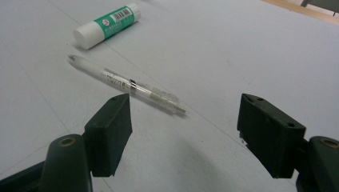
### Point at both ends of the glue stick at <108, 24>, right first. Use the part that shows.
<138, 8> and <77, 41>

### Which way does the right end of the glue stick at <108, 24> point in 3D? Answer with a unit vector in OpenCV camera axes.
[0.57, -0.62, 0.53]

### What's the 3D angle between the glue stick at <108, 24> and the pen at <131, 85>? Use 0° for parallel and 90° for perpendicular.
81 degrees

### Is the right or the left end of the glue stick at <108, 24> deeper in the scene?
right

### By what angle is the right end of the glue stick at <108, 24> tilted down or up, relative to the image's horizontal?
up by 28 degrees

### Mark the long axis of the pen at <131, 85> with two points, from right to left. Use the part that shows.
<187, 109> and <66, 58>

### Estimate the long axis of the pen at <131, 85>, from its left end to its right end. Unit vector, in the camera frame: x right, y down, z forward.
[0.90, 0.37, -0.24]

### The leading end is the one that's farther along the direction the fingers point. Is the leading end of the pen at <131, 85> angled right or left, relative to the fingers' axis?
left

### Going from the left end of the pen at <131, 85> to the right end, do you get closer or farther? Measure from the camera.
closer

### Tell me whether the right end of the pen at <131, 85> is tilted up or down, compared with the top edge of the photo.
down

